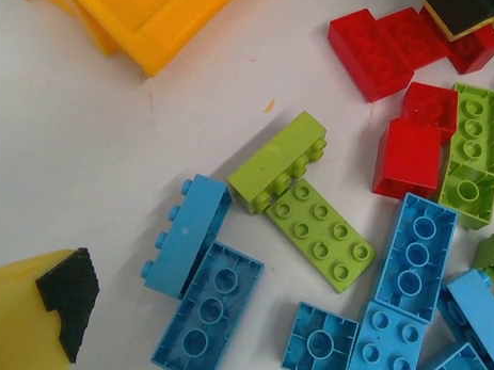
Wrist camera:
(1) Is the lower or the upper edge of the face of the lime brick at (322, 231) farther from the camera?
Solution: upper
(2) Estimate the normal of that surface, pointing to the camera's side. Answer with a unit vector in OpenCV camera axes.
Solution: [-0.08, -0.30, -0.95]
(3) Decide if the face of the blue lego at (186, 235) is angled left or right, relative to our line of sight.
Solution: left
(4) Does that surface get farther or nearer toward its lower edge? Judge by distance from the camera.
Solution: nearer
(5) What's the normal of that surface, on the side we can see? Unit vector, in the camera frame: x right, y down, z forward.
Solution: [-0.09, -0.31, -0.95]
